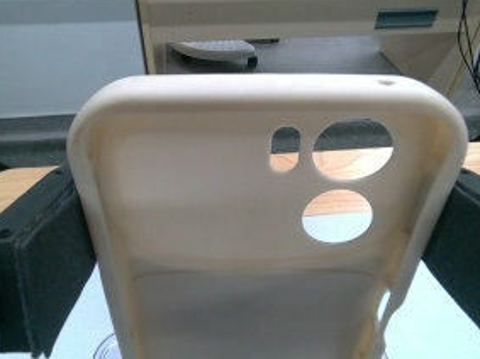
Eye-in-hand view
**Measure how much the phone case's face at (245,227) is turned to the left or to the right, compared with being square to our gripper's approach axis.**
1° right

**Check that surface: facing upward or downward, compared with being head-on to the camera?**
Down

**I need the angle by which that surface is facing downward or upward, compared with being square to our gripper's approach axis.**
10° down

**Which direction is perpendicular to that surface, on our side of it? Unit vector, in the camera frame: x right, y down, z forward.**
[0.07, 0.52, -0.85]

